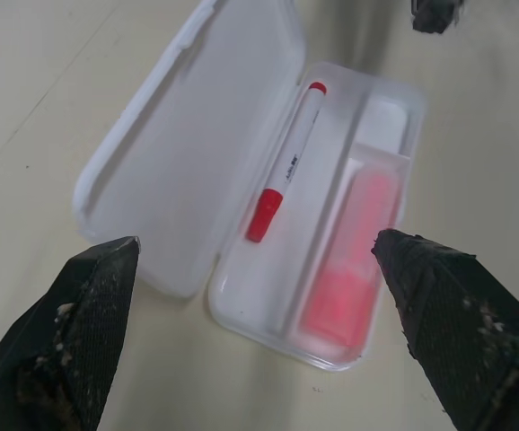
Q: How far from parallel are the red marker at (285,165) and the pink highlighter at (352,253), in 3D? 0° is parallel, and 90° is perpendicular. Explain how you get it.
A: Ends: upper (320,83); lower (253,241)
Axis, lower to upper (right, down, forward): (0.36, -0.84, 0.39)
Other ends: upper (378,167); lower (326,339)
Other axis, lower to upper: (0.36, -0.84, 0.41)
Result: 1 deg.
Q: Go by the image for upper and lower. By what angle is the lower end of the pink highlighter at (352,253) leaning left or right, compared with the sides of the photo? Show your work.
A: Ends: lower (326,339); upper (378,167)
Result: Left by 17 deg.
